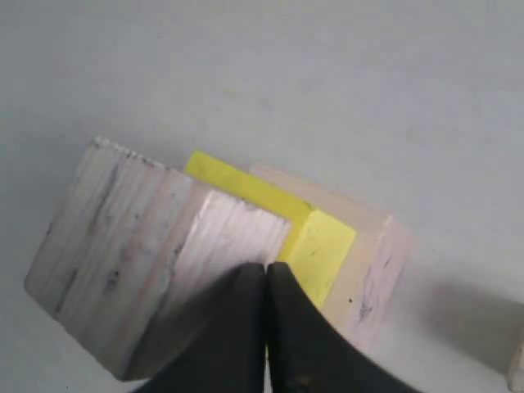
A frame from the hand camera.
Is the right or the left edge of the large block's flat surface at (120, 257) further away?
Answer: the left edge
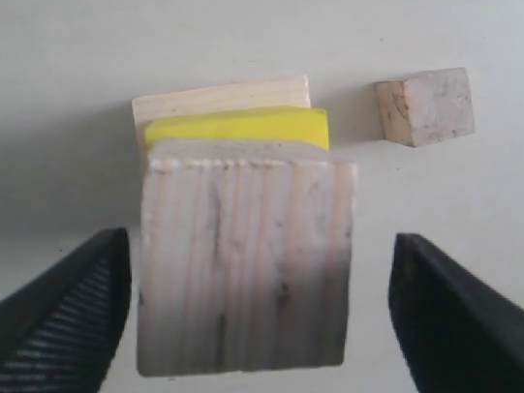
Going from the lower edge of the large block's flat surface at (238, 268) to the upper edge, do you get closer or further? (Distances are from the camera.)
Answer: closer
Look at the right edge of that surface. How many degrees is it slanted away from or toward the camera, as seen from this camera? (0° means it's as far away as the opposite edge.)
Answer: 6° away from the camera
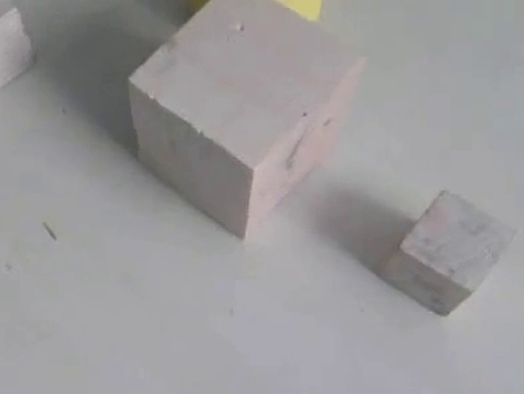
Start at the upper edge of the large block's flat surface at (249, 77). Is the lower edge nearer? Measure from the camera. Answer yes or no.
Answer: yes
